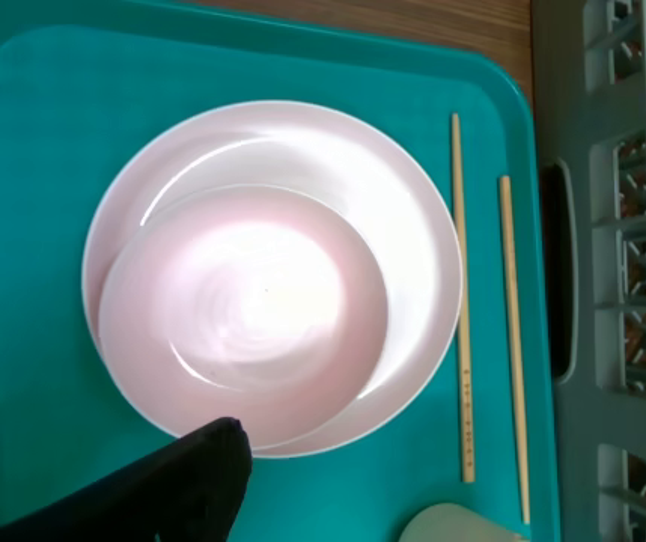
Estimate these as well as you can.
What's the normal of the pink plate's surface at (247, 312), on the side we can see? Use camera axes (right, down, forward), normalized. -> x=0.18, y=-0.06, z=-0.98
